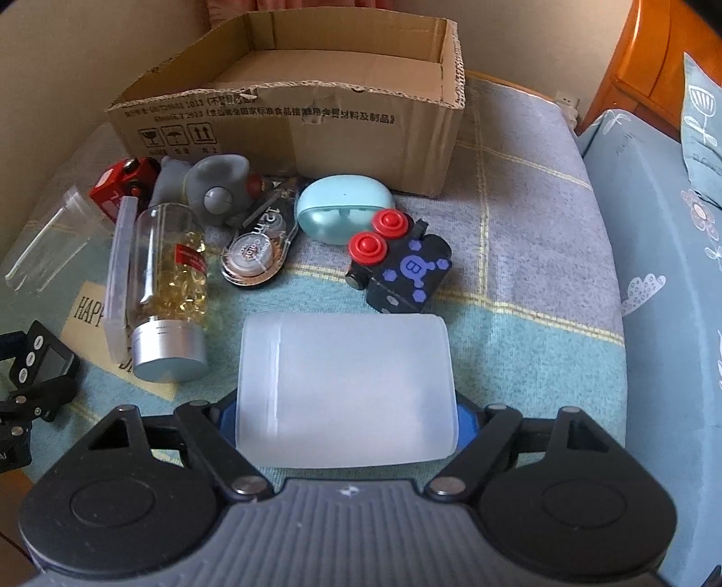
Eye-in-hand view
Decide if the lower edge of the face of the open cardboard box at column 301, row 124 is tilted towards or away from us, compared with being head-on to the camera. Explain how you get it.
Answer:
Normal (right, down, forward): (-0.18, 0.86, -0.48)
Result: away
